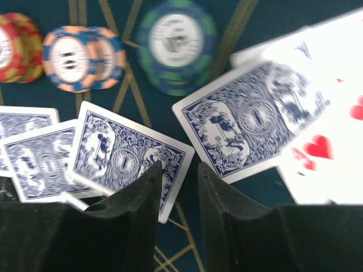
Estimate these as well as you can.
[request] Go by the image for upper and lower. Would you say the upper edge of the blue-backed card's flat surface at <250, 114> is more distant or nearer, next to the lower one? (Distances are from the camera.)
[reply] nearer
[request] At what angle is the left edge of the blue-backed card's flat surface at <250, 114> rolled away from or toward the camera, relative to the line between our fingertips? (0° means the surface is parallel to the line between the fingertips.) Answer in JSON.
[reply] {"direction": "away", "degrees": 15}
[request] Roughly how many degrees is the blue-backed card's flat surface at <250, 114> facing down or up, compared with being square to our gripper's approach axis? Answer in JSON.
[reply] {"direction": "up", "degrees": 35}
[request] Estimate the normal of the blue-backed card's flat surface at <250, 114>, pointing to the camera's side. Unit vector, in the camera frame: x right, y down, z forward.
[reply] [-0.26, 0.23, -0.94]
